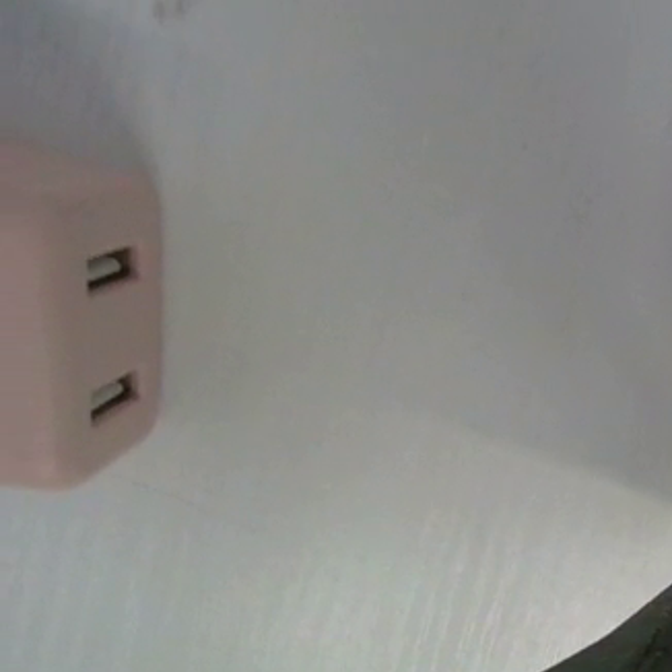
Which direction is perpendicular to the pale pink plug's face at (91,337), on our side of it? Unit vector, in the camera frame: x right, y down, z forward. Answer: (0.94, 0.17, -0.30)
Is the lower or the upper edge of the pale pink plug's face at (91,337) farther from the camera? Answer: the lower edge
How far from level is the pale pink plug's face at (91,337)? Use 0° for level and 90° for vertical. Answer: 89°
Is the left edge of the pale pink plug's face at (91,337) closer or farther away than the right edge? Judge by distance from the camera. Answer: closer
